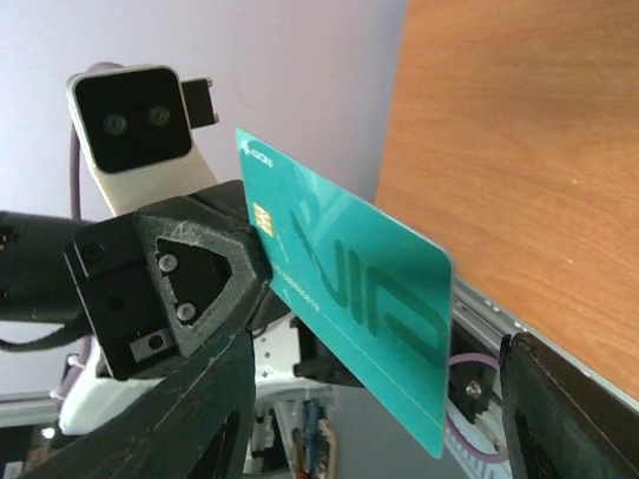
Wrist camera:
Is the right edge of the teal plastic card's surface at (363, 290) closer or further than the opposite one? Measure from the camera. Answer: Closer
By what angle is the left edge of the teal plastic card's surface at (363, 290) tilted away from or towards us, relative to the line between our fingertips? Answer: 51° away
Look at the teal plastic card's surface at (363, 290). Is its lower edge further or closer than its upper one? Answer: Further
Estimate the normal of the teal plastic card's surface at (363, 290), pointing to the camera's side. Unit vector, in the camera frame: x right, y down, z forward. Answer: (-0.84, 0.33, -0.42)
